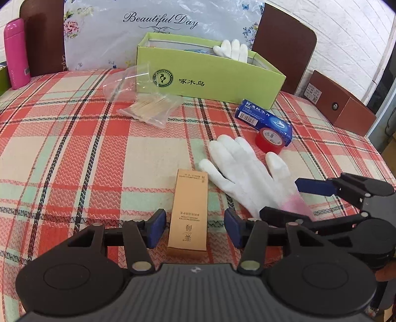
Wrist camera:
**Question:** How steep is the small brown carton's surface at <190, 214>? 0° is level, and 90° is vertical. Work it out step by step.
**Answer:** Normal (right, down, forward): [0.19, -0.64, -0.75]
Up: [0.22, -0.66, -0.72]
Result: 3 deg.

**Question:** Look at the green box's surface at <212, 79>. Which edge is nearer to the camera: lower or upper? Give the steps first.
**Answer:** Normal (right, down, forward): [0.11, 0.77, -0.62]
Result: Upper.

